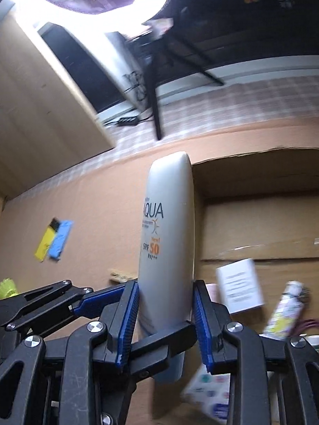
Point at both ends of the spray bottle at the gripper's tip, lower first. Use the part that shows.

x=164, y=338 and x=168, y=151

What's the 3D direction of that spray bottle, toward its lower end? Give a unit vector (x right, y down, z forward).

[-0.03, 0.98, -0.20]

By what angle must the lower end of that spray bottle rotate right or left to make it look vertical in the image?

turn it 1° right

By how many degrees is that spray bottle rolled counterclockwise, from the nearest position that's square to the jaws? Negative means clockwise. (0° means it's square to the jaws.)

-1

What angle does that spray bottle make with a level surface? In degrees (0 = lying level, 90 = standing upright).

17°

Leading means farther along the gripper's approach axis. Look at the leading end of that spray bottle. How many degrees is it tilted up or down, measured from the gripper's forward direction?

69° up

